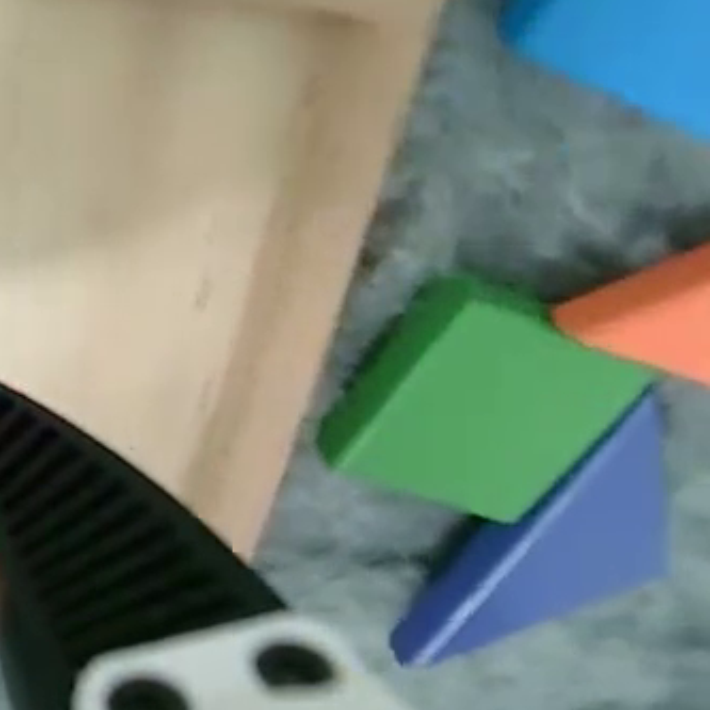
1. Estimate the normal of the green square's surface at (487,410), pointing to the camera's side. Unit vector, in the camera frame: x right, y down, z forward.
(0.28, 0.63, -0.73)
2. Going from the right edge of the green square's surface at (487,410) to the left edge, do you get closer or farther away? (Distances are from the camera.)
closer
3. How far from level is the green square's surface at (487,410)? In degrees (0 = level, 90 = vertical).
5°
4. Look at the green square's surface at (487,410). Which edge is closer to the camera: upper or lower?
upper
